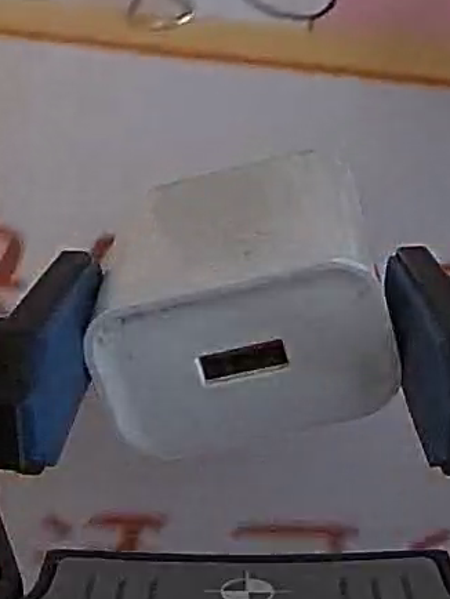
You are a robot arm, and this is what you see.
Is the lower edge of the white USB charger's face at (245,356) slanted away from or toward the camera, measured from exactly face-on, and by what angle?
33 deg away from the camera
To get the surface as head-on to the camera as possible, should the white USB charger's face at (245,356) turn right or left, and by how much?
turn it 1 deg left
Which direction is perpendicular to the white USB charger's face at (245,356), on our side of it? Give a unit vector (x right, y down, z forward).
x=0.00, y=0.49, z=-0.87
